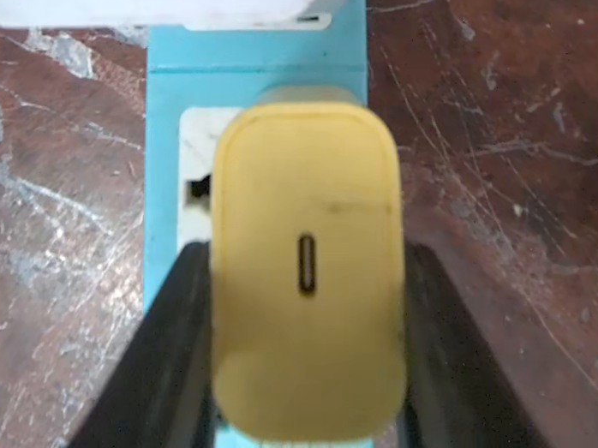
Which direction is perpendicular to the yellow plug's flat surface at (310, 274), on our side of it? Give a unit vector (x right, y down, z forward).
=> x=-0.05, y=0.25, z=-0.97
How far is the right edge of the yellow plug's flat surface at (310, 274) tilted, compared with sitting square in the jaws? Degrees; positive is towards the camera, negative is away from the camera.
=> 2
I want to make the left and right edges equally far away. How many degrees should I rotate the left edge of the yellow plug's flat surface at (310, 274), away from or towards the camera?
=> Turn it 2 degrees towards the camera
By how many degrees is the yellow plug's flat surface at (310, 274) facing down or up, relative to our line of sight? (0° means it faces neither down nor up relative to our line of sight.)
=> 18 degrees down
